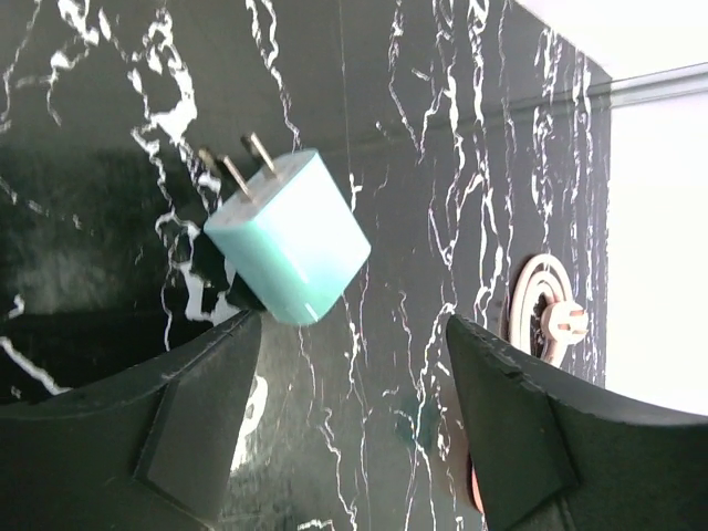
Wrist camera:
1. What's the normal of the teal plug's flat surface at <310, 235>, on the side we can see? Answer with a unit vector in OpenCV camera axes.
x=0.72, y=0.06, z=-0.69
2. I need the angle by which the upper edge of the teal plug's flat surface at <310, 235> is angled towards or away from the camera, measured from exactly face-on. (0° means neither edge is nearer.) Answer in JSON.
{"direction": "towards", "degrees": 1}
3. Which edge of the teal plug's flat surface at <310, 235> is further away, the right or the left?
The right edge.
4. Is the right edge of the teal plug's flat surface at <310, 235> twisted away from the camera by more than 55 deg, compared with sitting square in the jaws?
No.
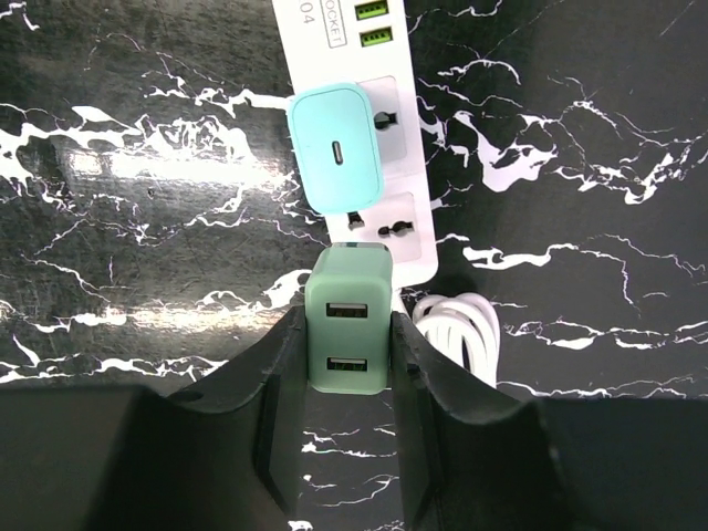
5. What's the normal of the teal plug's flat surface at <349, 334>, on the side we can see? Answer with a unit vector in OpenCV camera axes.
x=-0.13, y=0.24, z=-0.96
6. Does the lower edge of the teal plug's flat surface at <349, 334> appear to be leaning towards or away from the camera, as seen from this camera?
Away.
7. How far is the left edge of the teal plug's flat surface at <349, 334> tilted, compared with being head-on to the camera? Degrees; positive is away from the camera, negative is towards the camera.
9
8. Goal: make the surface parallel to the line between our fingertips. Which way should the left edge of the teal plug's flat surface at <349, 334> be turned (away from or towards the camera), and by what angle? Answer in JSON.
{"turn": "towards", "degrees": 7}
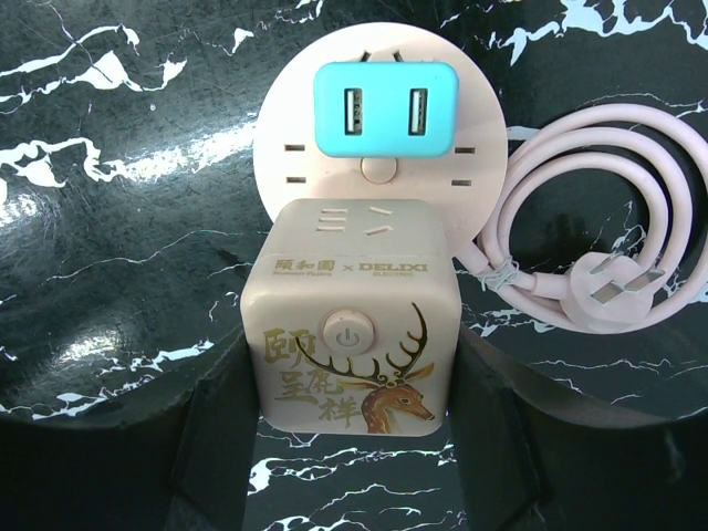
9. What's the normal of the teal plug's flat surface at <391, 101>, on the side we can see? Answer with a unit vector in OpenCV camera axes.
x=-0.04, y=0.37, z=-0.93
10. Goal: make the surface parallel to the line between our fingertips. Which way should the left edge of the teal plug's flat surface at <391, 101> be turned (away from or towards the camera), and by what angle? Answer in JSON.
{"turn": "towards", "degrees": 2}
